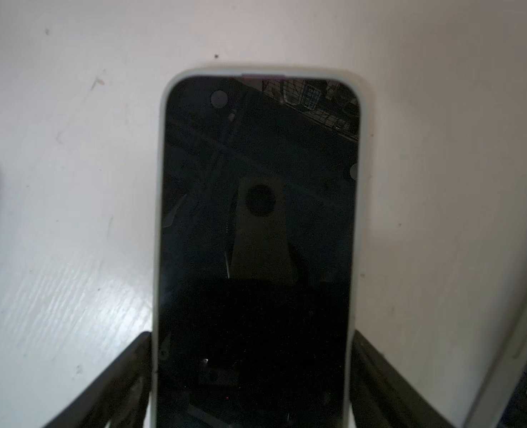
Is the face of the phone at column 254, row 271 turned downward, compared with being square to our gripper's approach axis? no
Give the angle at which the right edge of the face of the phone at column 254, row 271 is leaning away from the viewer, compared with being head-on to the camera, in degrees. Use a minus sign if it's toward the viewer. 0
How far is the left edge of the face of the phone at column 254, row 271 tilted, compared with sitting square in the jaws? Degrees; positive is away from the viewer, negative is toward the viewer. 2
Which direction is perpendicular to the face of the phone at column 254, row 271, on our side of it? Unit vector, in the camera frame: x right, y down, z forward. [0.04, 0.02, -1.00]
